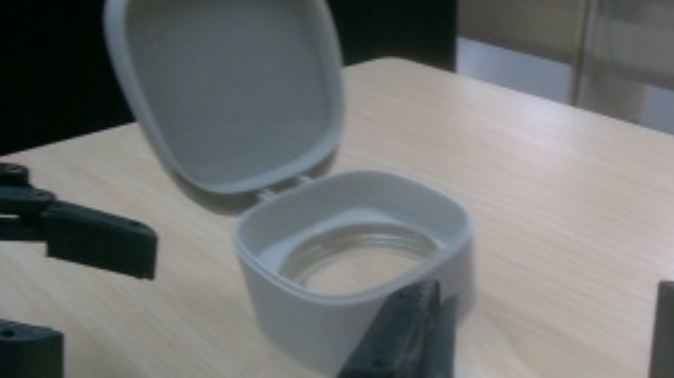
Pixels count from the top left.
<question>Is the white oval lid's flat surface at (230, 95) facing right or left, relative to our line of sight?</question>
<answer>right</answer>
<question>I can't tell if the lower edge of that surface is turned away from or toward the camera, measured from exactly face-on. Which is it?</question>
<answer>away from the camera</answer>
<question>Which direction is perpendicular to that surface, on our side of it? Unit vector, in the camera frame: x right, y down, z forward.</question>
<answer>x=0.64, y=0.29, z=-0.71</answer>
